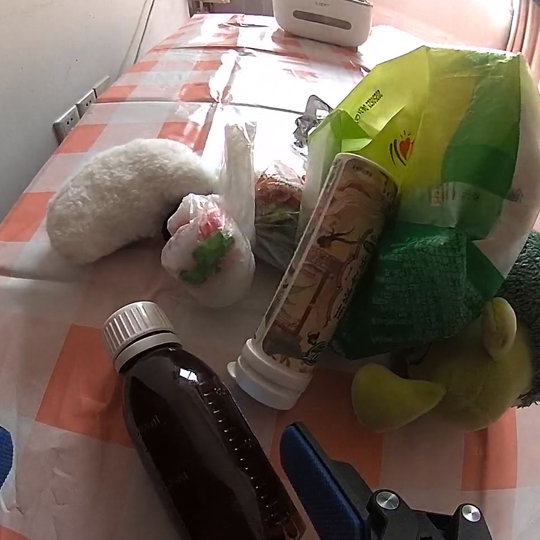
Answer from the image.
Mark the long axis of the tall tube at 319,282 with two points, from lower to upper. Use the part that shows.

257,401 and 367,159

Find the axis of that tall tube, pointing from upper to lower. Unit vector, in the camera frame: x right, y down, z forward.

x=-0.42, y=0.91, z=0.06

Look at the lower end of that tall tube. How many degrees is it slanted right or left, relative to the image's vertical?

24° left

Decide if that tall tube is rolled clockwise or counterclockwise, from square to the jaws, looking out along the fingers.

clockwise

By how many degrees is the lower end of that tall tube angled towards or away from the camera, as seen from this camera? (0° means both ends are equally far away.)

2° away

